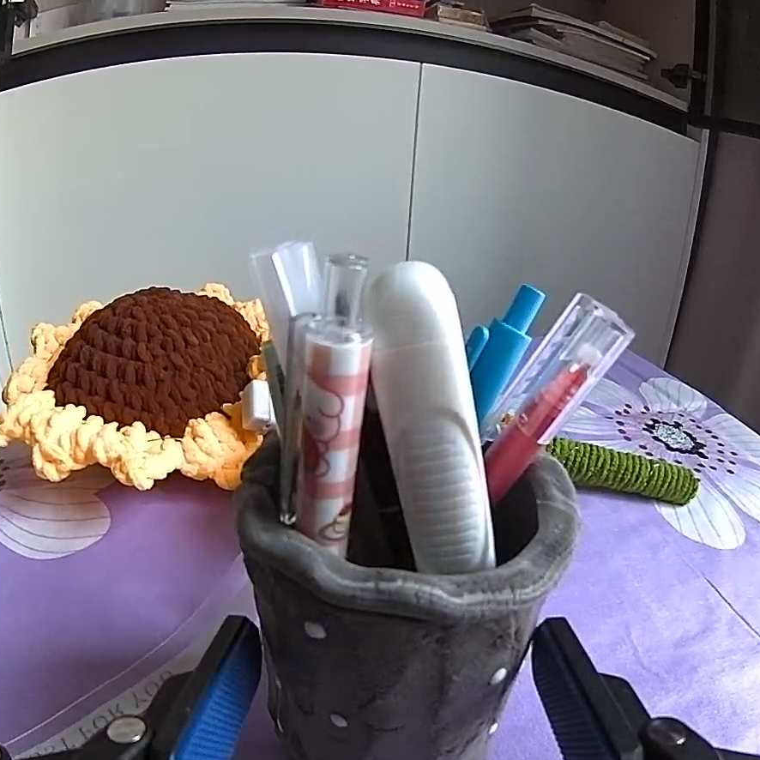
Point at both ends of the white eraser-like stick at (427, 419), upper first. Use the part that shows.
(398, 263) and (453, 575)
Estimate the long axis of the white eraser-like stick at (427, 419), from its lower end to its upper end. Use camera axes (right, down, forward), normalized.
x=-0.19, y=-0.96, z=-0.18
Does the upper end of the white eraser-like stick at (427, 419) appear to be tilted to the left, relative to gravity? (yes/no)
yes
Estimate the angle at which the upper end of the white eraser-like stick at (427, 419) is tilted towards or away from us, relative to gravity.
10° away
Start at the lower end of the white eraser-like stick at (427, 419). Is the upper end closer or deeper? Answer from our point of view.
closer
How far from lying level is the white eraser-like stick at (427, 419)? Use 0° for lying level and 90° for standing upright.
72°
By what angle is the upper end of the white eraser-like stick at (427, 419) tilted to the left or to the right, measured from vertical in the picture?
10° left
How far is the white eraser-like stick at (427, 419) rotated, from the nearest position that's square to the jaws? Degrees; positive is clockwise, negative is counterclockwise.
-11
